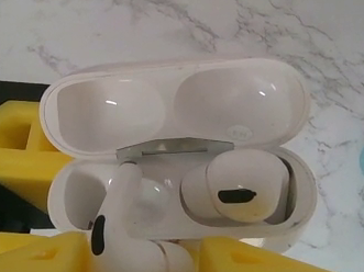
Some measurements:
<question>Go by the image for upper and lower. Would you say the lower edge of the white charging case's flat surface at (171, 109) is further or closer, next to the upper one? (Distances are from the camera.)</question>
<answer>further</answer>
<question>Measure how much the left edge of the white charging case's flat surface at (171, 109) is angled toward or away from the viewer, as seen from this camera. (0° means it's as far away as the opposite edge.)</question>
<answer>away from the viewer by 6°</answer>
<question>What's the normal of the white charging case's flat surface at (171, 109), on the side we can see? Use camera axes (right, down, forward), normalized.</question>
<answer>x=-0.08, y=0.35, z=-0.94</answer>
